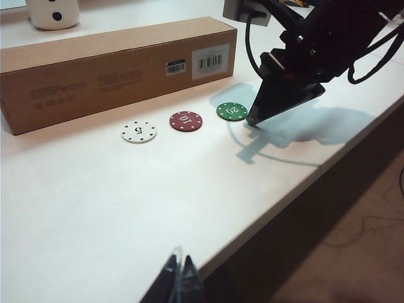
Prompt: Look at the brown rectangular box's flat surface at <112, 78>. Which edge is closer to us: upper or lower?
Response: The upper edge

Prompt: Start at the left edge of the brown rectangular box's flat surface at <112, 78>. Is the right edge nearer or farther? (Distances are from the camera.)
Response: Farther

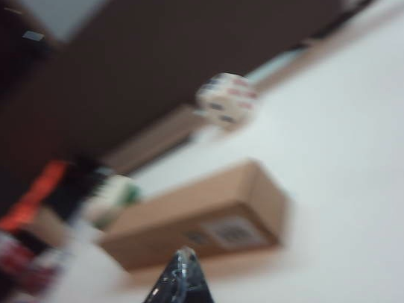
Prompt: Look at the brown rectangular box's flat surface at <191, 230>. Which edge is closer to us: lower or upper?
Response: The upper edge

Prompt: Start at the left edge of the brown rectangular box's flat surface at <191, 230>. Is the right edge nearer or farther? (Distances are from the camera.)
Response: Nearer

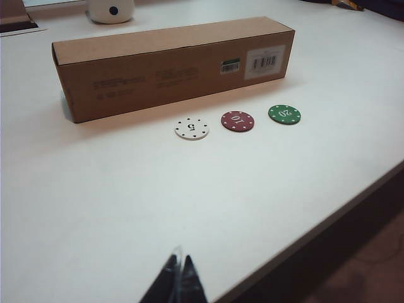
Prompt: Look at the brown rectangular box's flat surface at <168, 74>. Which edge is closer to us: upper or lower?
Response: The upper edge

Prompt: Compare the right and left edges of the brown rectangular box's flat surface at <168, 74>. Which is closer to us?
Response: The left edge

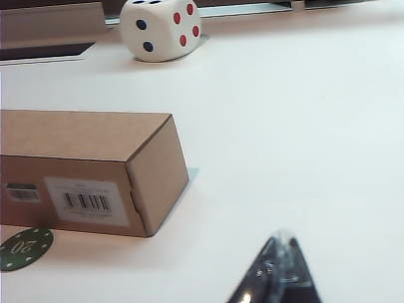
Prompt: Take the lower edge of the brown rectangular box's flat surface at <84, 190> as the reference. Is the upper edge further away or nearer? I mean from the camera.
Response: Nearer

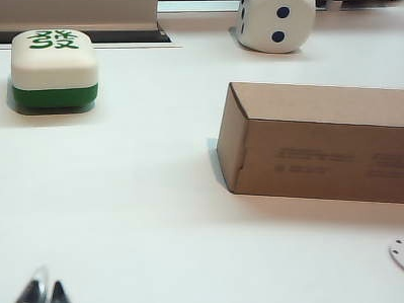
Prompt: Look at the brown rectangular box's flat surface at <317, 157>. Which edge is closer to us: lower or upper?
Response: The upper edge

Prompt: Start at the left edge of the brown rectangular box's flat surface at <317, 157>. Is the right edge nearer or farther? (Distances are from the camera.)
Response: Farther

